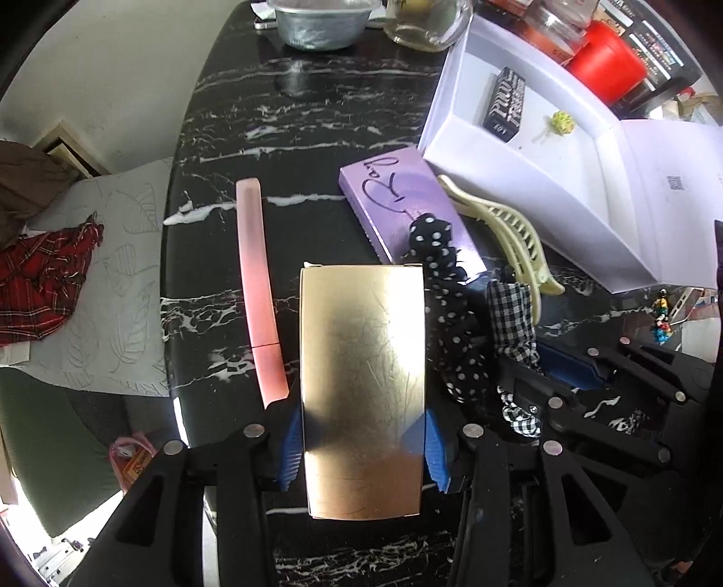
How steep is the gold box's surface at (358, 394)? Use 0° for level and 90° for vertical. 4 degrees.
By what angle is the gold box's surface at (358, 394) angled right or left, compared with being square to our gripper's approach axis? Right by 3 degrees.
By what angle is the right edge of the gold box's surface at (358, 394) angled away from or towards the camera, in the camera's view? Away by 4 degrees.
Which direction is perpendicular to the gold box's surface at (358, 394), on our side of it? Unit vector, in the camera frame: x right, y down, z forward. [0.07, -0.16, -0.98]
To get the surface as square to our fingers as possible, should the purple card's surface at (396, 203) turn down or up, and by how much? Turn it down by 20 degrees.
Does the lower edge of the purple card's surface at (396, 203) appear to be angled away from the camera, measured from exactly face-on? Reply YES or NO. NO
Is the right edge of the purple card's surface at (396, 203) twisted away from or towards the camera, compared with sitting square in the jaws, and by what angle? Away by 6 degrees.
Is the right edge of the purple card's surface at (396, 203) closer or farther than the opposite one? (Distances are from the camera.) Farther.
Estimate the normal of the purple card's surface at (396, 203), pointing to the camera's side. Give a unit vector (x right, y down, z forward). [0.13, -0.12, -0.98]
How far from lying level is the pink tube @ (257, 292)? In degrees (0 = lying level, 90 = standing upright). 0 degrees.
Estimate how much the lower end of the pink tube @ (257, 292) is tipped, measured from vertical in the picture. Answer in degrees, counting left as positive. -7
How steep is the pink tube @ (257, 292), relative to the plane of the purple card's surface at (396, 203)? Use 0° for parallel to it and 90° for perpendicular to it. 2 degrees.
